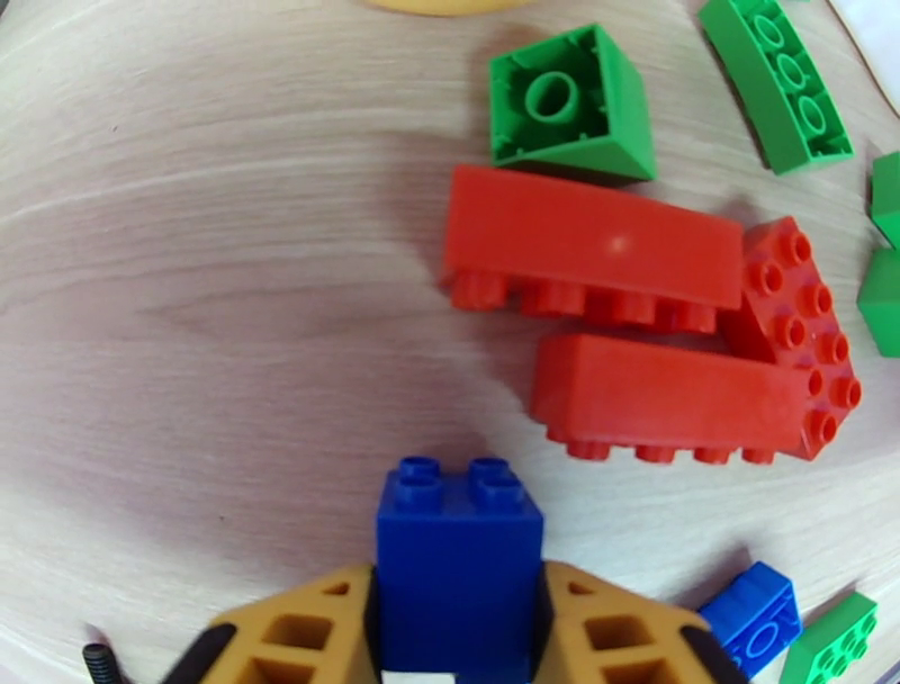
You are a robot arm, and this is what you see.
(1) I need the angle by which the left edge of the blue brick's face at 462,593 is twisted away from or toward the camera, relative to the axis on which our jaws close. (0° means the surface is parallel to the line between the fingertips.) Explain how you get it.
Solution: Normal (right, down, forward): [0.03, -0.06, -1.00]
Line between the fingertips: [1.00, 0.00, 0.00]
Result: Toward the camera by 2°.
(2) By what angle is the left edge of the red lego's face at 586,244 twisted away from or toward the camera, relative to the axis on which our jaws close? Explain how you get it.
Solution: Normal (right, down, forward): [0.06, 0.04, -1.00]
Line between the fingertips: [1.00, 0.00, 0.00]
Result: Toward the camera by 3°.
